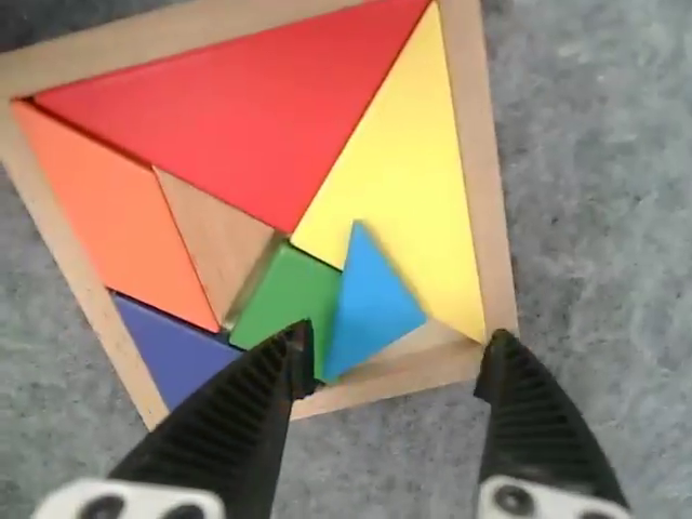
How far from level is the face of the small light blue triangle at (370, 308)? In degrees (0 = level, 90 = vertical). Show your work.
Normal (right, down, forward): x=0.07, y=0.40, z=-0.91
Up: x=0.10, y=0.40, z=-0.91
Result: 2°
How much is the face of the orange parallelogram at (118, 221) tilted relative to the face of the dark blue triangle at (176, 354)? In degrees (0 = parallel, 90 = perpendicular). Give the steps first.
Normal (right, down, forward): x=0.09, y=0.41, z=-0.91
Other normal: x=0.09, y=0.41, z=-0.91
Result: 0°
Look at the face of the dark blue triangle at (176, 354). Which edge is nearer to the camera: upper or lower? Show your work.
Normal (right, down, forward): x=0.09, y=0.41, z=-0.91
Result: the upper edge
